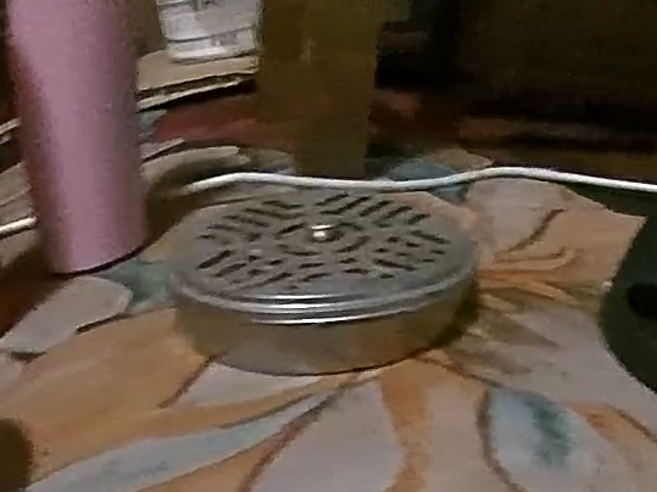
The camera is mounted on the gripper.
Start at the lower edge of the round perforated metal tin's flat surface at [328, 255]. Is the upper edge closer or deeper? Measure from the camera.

Deeper

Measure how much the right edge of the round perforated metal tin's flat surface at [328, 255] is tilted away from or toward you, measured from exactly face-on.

2 degrees away

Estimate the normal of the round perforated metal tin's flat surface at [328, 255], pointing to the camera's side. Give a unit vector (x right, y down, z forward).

[0.01, -0.90, -0.43]

